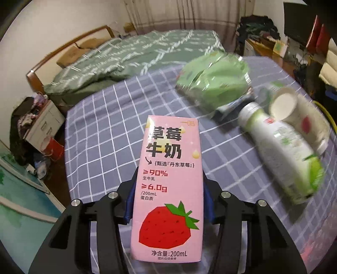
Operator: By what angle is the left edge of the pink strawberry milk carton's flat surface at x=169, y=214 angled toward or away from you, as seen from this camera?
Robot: 2° toward me.
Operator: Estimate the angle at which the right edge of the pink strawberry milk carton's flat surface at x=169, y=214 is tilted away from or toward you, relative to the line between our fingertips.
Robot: 0°.
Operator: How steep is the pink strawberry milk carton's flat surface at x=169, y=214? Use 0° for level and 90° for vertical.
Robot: 10°.
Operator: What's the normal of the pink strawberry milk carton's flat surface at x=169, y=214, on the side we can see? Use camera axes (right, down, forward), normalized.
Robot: [0.02, -0.64, -0.77]
